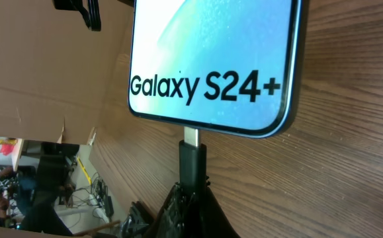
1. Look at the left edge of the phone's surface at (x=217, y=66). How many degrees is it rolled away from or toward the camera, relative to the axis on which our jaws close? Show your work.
Normal (right, down, forward): (-0.65, -0.05, -0.76)
Line between the fingertips: (1.00, 0.01, -0.03)
Result: 38° away
